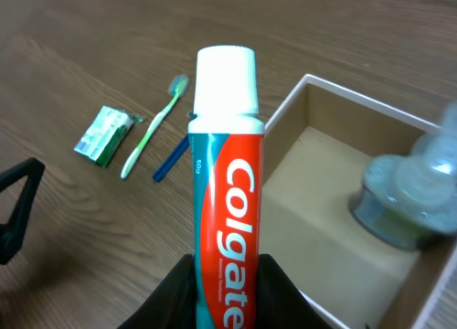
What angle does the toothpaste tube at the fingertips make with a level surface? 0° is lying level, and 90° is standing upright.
24 degrees.

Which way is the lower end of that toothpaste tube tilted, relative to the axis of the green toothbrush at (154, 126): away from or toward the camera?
Away.

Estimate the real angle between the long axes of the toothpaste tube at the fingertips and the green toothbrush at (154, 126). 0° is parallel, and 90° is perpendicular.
33 degrees.

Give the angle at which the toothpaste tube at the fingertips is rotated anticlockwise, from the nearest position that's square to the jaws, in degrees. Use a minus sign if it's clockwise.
0

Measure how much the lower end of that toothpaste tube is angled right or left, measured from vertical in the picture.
0 degrees.

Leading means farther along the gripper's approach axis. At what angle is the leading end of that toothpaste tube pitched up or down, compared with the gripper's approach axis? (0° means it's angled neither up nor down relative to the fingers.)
65 degrees up.

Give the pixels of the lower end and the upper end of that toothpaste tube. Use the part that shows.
(225, 328) and (227, 46)

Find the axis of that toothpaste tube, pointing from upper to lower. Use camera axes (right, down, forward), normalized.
x=-0.01, y=1.00, z=-0.01

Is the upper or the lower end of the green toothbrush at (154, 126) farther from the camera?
Upper.

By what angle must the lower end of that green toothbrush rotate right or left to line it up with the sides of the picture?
Turn it 34 degrees right.

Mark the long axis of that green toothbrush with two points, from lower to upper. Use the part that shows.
(120, 177) and (187, 76)

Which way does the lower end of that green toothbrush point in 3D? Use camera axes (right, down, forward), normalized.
x=-0.47, y=0.84, z=-0.27

